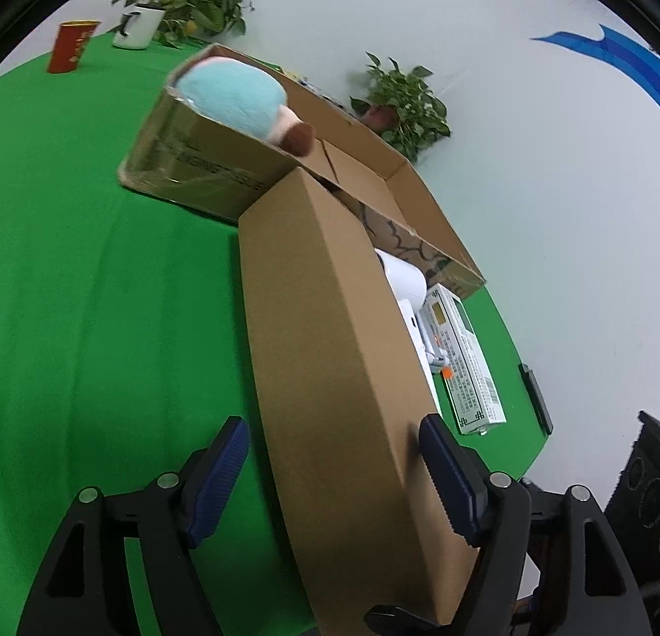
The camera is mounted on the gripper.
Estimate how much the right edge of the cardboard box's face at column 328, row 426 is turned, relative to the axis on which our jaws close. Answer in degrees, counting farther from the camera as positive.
-36
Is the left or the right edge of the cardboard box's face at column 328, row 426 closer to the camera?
right
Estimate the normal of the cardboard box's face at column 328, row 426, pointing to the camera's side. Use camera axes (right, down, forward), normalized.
(-0.58, -0.29, -0.76)
